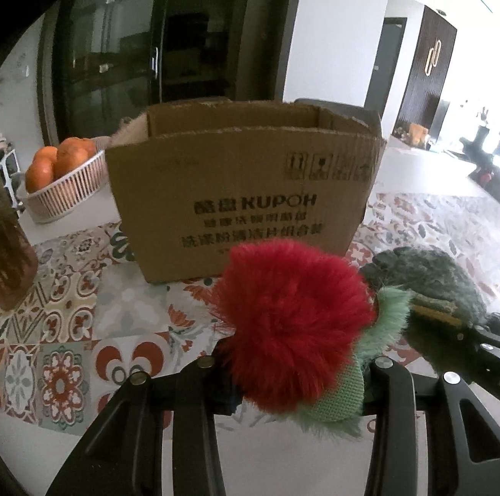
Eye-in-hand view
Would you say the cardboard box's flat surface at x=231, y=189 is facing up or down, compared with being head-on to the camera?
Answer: down
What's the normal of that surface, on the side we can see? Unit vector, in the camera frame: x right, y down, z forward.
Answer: x=0.19, y=0.68, z=-0.71
